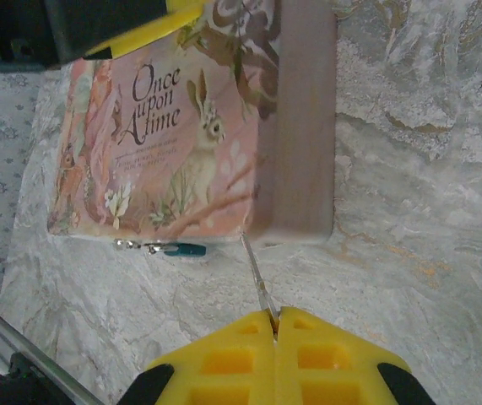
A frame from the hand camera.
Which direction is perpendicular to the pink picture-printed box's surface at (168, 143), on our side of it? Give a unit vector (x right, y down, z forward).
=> [-0.69, -0.15, -0.71]
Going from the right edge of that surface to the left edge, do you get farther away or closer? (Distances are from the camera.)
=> Farther away
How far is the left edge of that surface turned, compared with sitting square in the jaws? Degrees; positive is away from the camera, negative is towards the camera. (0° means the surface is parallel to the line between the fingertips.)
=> 38
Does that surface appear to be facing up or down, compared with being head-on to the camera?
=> Up
